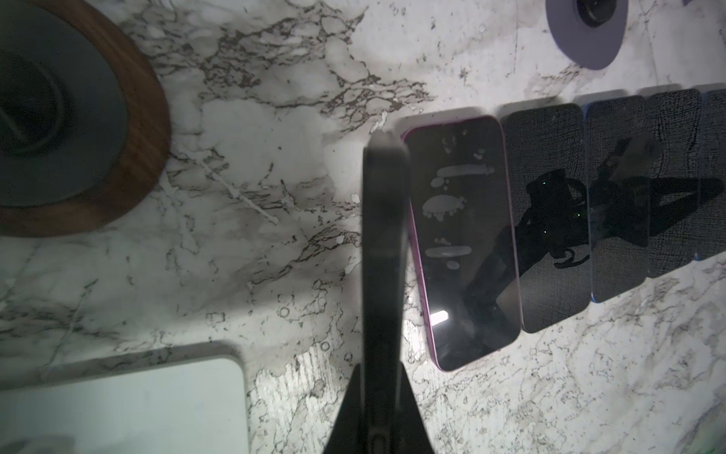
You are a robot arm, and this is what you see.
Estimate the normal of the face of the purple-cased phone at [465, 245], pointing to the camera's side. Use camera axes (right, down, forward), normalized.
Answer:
[0.26, 0.08, -0.96]
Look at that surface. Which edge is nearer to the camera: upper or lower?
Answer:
the upper edge
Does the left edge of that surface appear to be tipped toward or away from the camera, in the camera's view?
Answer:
toward the camera
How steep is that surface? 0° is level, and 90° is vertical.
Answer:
1°
